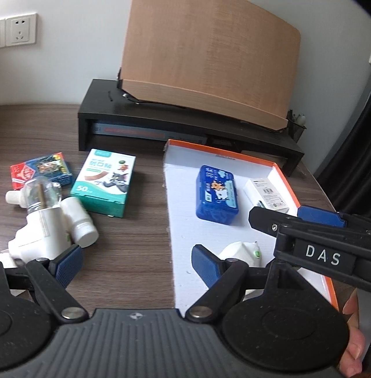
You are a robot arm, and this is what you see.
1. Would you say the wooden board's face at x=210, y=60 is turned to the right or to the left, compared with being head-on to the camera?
To the right
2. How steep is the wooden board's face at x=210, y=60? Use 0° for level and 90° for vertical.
74°
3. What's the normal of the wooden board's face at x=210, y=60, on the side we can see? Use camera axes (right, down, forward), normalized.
x=0.26, y=0.50, z=-0.83
